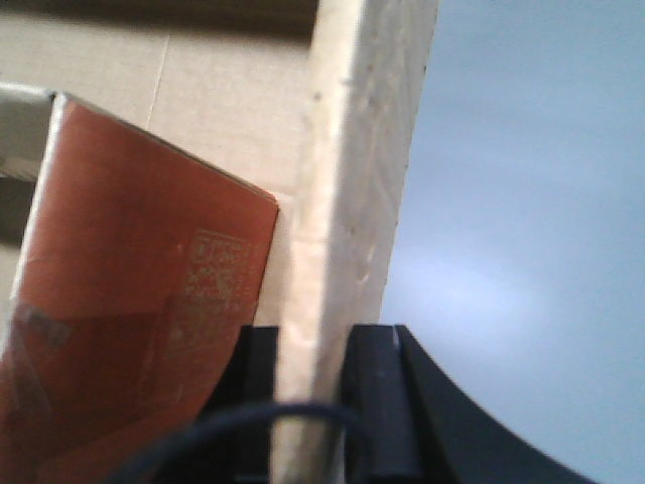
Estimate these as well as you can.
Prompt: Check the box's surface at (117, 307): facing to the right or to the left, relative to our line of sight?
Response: right

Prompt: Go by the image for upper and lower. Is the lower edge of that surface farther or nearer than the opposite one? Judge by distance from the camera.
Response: farther

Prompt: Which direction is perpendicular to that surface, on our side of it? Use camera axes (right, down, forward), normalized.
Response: (0.94, 0.21, -0.27)

